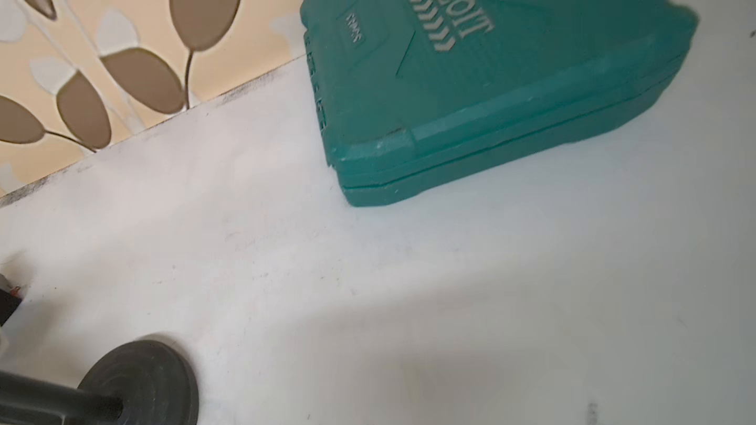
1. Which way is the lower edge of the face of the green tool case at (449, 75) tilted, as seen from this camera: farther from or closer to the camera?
Closer to the camera
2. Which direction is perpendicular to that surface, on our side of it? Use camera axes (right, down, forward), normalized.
(-0.13, -0.62, -0.77)
